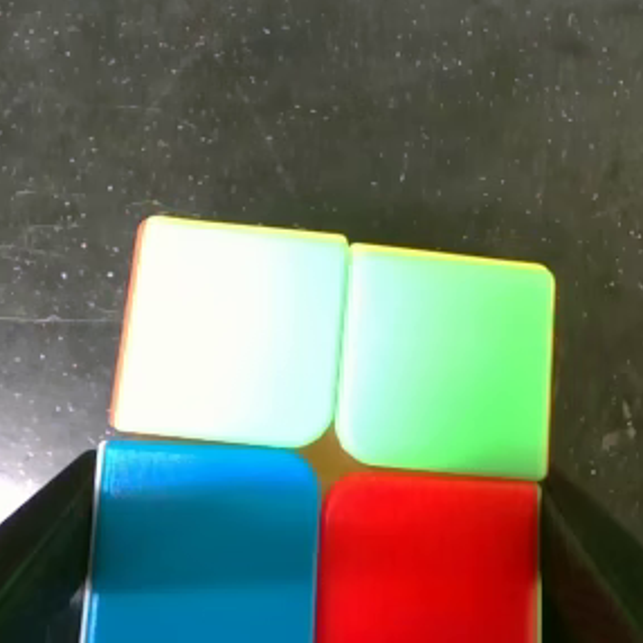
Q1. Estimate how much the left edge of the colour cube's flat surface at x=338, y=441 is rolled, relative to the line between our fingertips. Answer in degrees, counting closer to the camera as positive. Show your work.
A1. Normal (right, down, forward): [0.07, -0.10, -0.99]
Line between the fingertips: [1.00, 0.03, 0.00]
Result: 4

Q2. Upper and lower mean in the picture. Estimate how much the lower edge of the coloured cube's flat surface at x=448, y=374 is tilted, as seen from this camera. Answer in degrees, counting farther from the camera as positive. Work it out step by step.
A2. Normal (right, down, forward): [0.09, -0.10, -0.99]
Result: -2

